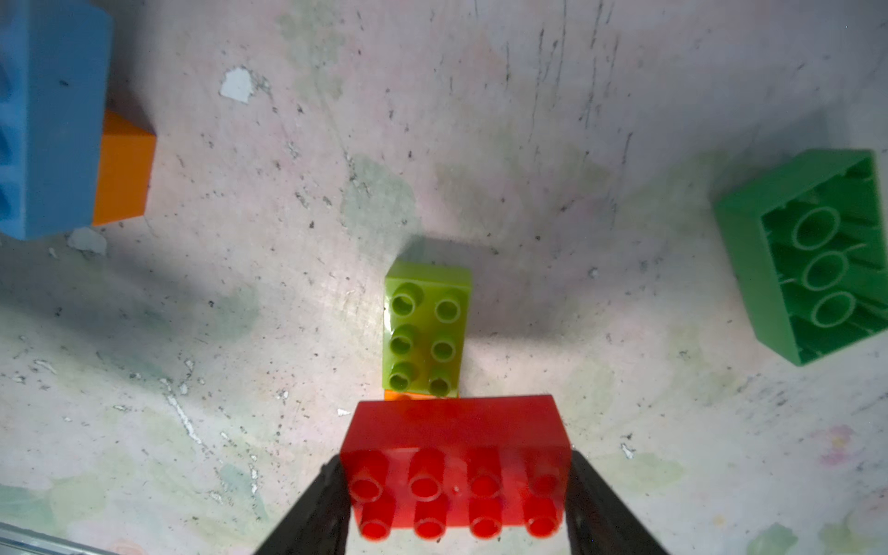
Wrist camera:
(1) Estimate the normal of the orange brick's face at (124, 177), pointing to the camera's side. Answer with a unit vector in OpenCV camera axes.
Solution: x=0.89, y=0.44, z=0.16
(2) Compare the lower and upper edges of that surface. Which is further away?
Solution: lower
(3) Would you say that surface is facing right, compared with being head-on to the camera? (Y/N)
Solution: Y
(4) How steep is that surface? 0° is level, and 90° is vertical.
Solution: 88 degrees
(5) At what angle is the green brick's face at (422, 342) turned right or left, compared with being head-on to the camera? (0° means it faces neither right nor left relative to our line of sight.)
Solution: 2 degrees right
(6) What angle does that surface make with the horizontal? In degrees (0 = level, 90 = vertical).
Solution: 9 degrees
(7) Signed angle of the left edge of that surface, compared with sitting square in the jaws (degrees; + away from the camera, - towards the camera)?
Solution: -7
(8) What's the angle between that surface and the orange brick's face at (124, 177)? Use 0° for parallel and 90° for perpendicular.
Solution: 87 degrees
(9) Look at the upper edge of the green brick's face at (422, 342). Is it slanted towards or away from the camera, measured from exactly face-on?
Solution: towards
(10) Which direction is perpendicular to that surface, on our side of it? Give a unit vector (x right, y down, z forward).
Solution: x=0.09, y=0.28, z=-0.95
